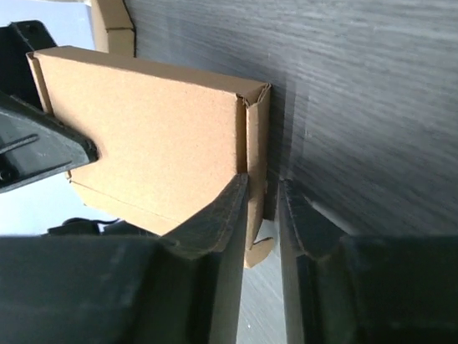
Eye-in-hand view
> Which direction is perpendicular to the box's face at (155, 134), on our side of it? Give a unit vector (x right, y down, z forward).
x=-0.50, y=0.48, z=-0.72
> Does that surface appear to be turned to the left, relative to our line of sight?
yes
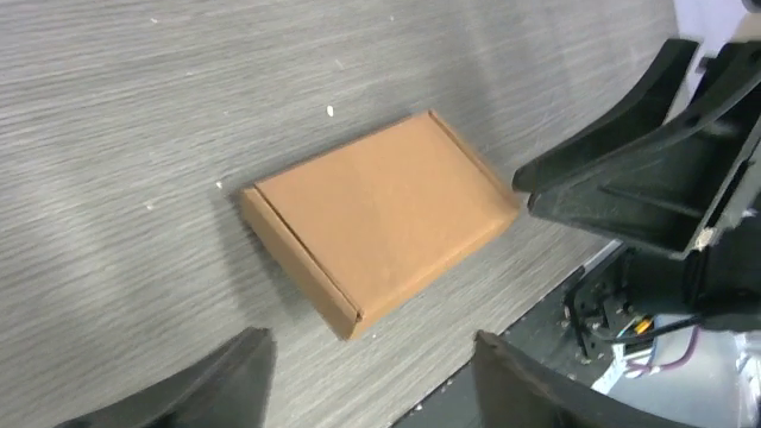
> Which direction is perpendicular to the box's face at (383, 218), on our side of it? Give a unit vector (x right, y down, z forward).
x=0.32, y=-0.54, z=-0.78
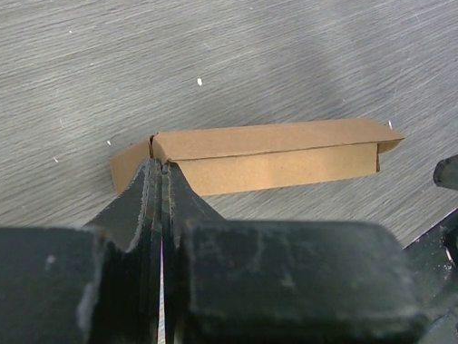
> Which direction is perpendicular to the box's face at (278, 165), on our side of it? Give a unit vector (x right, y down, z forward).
x=0.45, y=0.38, z=-0.81
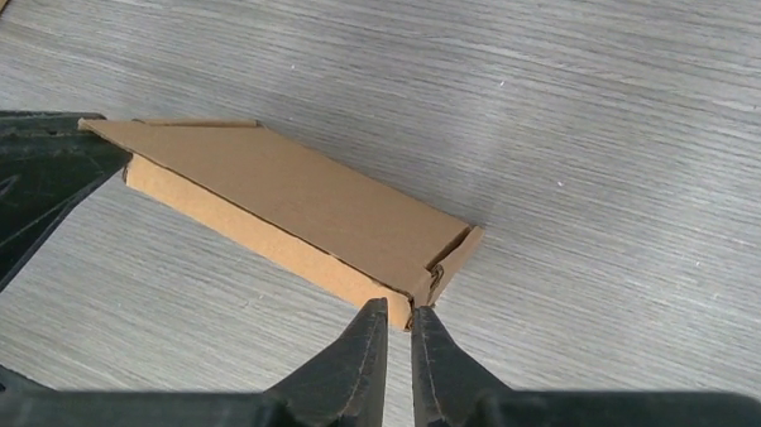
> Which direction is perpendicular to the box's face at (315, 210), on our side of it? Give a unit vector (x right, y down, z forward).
x=0.31, y=-0.88, z=-0.36
